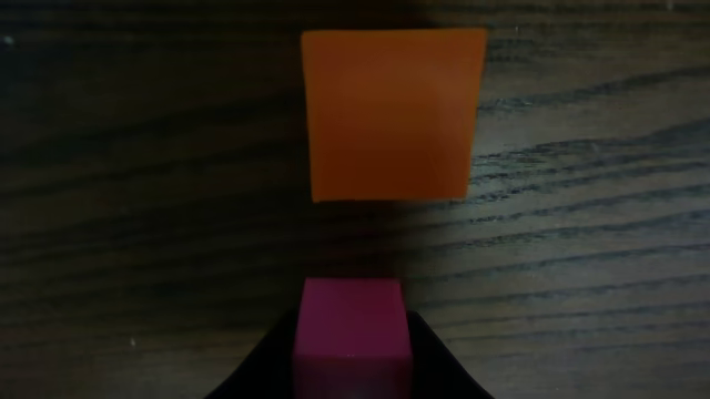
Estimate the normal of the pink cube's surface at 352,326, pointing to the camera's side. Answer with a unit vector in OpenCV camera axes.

[0.03, -0.89, -0.45]

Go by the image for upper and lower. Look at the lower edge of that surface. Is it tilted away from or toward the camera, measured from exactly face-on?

toward

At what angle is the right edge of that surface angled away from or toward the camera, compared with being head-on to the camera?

away by 2 degrees

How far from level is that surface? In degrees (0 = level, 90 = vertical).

87 degrees

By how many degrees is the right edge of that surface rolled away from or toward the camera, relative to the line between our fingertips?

away by 2 degrees

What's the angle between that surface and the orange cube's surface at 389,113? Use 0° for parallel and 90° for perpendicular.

86 degrees

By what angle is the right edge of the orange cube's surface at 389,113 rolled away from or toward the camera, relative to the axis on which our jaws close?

away by 4 degrees

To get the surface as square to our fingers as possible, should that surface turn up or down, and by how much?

turn it down by 4 degrees

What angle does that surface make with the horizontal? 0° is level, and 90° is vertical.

1 degree

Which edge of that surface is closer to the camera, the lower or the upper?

upper

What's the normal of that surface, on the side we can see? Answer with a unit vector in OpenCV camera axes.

[0.02, 0.39, -0.92]

